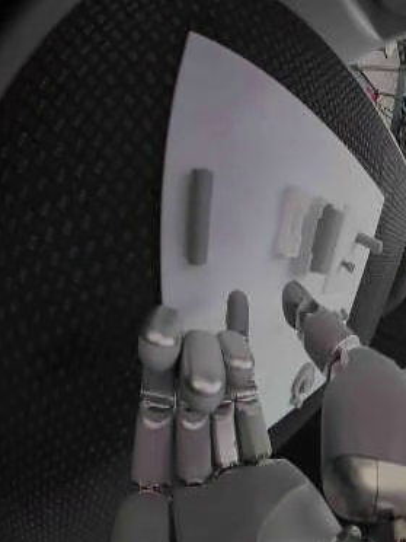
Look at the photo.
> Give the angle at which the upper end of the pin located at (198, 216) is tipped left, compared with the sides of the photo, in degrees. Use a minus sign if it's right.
-4
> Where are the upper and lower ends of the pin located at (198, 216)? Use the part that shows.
(202, 168) and (195, 264)
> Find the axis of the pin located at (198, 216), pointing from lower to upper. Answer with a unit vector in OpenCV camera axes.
x=0.04, y=-0.95, z=-0.30
